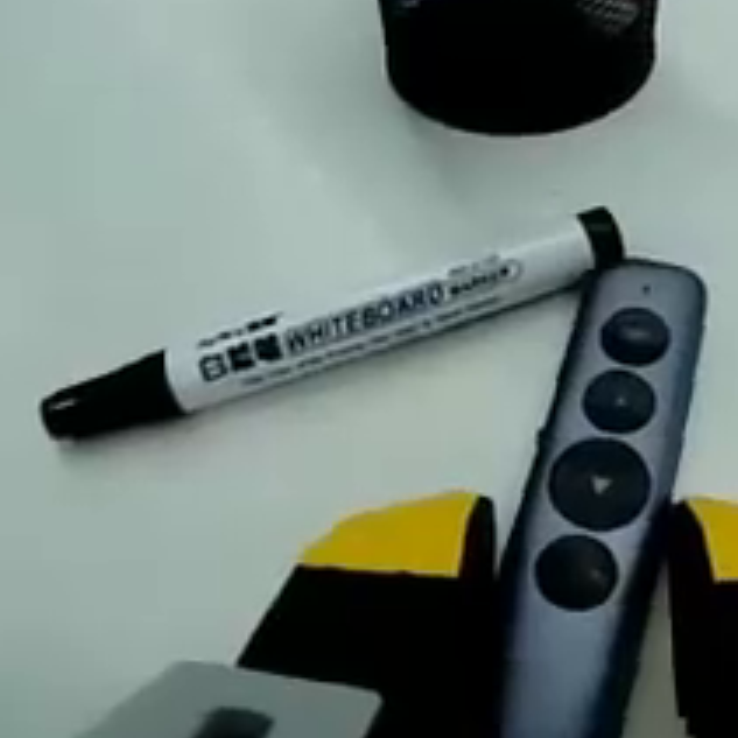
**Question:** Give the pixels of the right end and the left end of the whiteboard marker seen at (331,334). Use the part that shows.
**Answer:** (623,241) and (42,416)

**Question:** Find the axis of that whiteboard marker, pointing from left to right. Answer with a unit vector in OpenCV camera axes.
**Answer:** [0.95, -0.31, -0.02]

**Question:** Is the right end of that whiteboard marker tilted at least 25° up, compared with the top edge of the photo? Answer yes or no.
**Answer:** No

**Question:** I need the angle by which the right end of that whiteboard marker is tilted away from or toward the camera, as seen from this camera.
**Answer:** 4° toward

